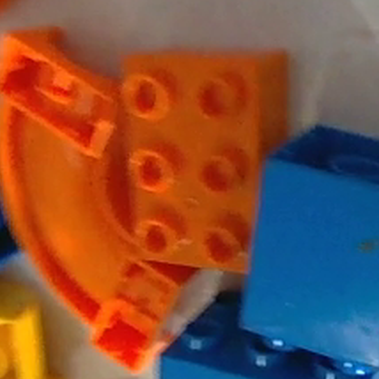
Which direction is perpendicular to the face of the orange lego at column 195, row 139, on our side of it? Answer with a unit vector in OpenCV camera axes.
(-0.40, 0.26, -0.88)
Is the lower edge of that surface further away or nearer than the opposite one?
further away
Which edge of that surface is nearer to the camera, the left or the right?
right
